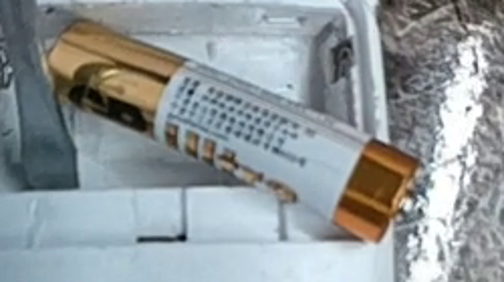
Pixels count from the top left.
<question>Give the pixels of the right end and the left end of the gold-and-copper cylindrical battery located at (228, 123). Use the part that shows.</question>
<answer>(402, 209) and (49, 49)</answer>
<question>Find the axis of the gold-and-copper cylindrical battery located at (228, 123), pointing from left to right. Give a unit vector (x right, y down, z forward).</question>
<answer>[0.89, 0.42, -0.18]</answer>
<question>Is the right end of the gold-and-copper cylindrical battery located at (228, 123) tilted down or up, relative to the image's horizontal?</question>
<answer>Down.</answer>
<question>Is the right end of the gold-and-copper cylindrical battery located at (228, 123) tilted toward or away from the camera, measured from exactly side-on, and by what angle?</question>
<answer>Toward the camera by 14°.</answer>
